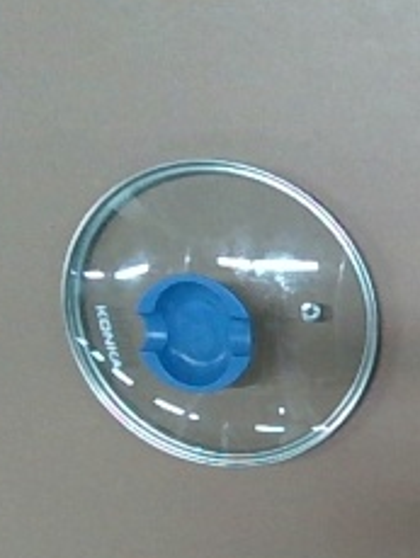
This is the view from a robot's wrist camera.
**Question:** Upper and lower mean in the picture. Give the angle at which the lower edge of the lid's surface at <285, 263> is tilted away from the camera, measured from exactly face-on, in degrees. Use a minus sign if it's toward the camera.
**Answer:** 7

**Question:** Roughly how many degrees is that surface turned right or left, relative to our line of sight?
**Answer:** left by 15°

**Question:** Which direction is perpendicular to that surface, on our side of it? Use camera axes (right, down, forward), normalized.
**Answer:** (-0.33, 0.14, -0.93)

